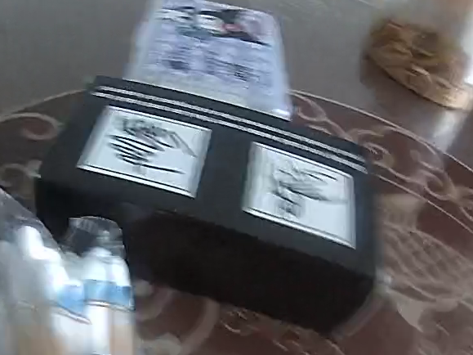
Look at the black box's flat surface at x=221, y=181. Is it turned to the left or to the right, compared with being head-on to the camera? Right.
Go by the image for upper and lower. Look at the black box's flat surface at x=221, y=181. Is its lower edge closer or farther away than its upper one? Closer.
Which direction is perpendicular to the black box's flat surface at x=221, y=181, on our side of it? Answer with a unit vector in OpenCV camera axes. (0.24, -0.70, -0.68)
